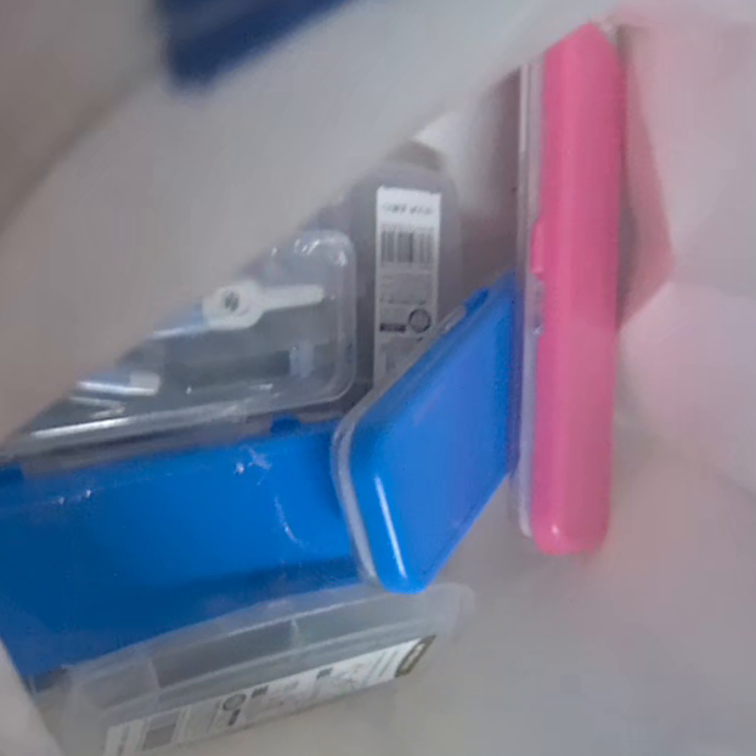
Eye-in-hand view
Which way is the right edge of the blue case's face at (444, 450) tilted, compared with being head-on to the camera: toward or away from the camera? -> Away from the camera
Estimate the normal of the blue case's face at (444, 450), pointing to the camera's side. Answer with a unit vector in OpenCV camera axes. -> [0.79, -0.03, -0.62]
